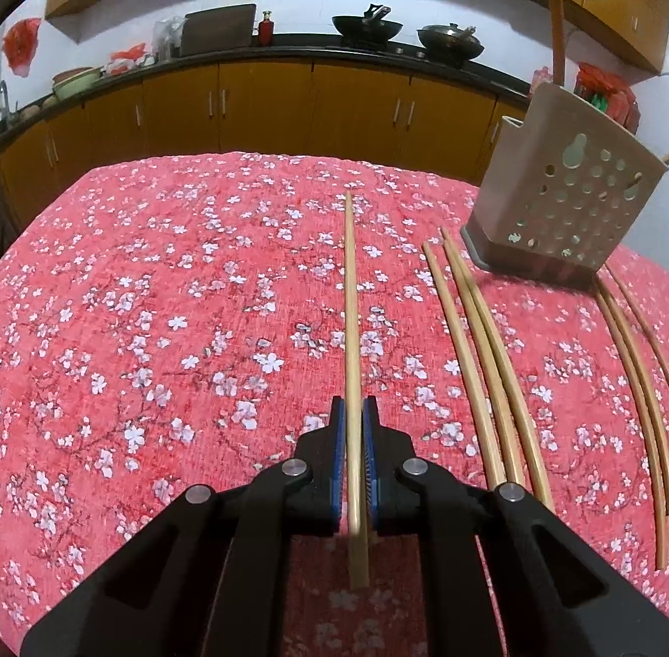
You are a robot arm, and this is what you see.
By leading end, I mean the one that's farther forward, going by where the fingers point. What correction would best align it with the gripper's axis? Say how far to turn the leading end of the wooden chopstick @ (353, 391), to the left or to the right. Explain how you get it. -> Ends: upper (348, 191); lower (358, 588)
Axis, lower to upper (right, down, forward): (0.02, -0.75, 0.66)
Fingers: (0.05, -0.26, 0.96)
Result: turn it 1 degree to the right
